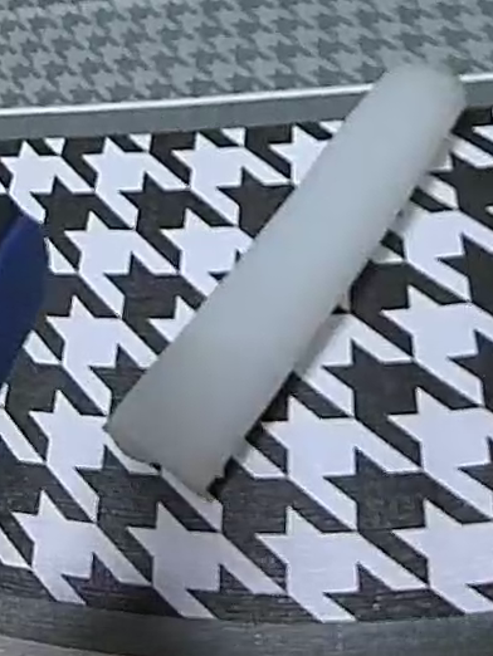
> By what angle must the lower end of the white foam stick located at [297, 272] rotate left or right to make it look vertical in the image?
Turn it right by 37°
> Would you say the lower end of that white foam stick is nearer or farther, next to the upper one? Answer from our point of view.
Nearer
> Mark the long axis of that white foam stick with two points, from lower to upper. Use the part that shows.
[141, 468] and [447, 68]
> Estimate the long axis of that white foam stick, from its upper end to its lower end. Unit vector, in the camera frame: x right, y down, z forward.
x=-0.59, y=0.77, z=-0.22
